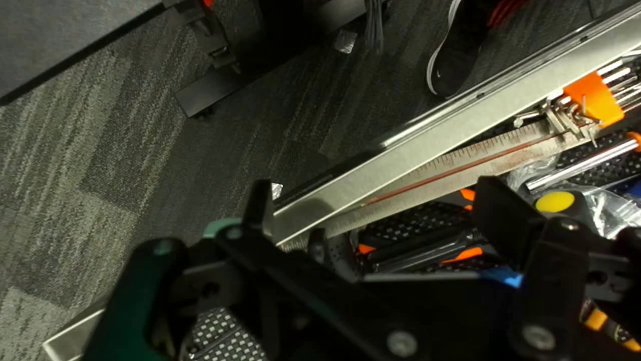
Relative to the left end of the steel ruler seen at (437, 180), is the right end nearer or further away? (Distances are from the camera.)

further away

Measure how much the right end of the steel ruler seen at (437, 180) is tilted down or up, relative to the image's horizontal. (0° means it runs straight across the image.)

23° up

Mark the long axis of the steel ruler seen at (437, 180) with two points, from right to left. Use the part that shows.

(579, 120) and (321, 230)

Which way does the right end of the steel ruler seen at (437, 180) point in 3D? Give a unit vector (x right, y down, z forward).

(0.92, -0.37, 0.13)

